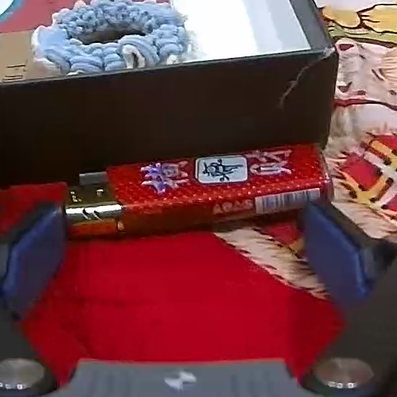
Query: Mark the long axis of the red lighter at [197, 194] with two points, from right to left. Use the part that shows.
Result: [326, 169] and [67, 214]
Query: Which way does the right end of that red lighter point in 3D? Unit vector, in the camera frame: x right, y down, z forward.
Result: (0.98, -0.17, 0.04)
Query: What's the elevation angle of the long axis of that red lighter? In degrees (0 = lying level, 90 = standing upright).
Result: 2 degrees
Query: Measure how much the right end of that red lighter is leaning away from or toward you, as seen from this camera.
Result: 2 degrees away
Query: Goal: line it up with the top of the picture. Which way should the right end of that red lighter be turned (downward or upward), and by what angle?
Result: Turn it 10 degrees down
